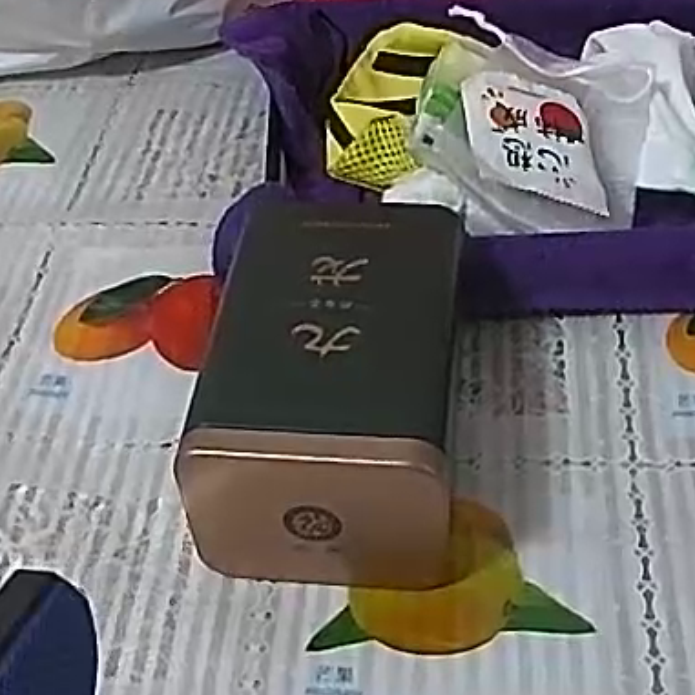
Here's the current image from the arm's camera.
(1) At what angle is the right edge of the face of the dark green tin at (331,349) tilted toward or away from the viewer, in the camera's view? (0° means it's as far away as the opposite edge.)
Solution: toward by 6 degrees
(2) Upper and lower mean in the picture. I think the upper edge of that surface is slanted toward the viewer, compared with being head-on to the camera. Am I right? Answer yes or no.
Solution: no
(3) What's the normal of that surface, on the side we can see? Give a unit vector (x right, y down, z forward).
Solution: x=-0.07, y=-0.70, z=-0.71
